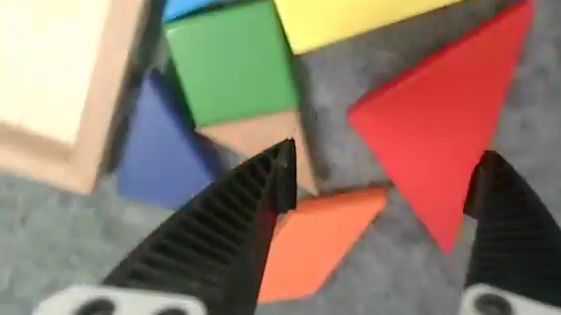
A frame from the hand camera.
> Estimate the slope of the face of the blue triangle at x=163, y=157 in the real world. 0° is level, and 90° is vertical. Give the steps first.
Normal (right, down, forward): x=-0.08, y=0.52, z=-0.85
Up: x=-0.07, y=0.50, z=-0.86
Result: 1 degree.
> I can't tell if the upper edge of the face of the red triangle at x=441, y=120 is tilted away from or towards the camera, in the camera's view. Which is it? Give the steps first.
Normal (right, down, forward): x=-0.06, y=0.53, z=-0.85
Result: Towards.
